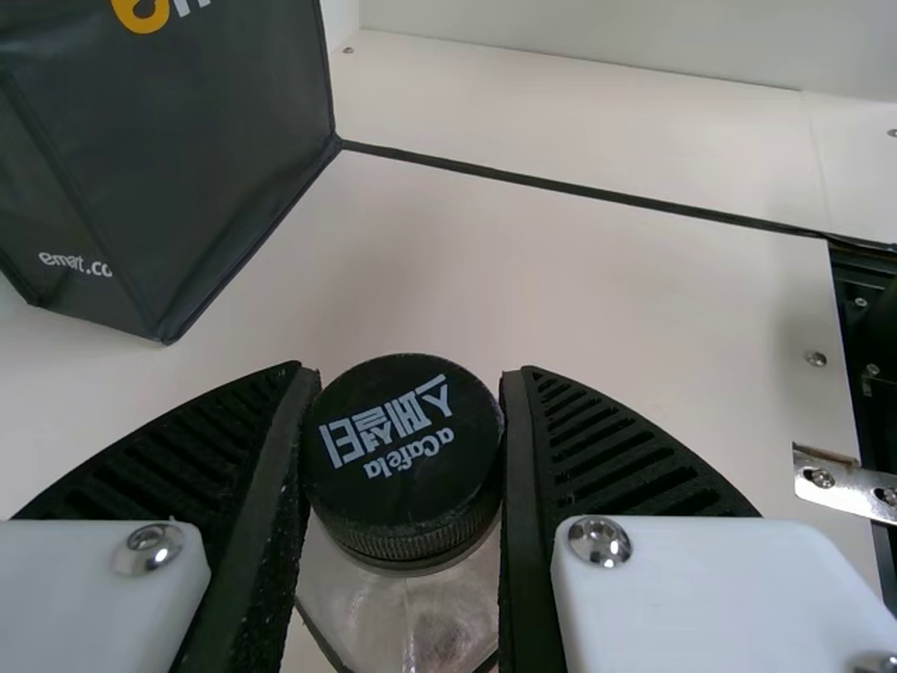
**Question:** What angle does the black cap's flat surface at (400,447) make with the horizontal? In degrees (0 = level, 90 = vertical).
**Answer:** 4°

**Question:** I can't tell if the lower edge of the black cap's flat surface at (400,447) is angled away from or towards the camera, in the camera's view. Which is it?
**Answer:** towards

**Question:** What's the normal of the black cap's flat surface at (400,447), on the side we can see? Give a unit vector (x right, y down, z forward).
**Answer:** [-0.04, -0.60, -0.80]

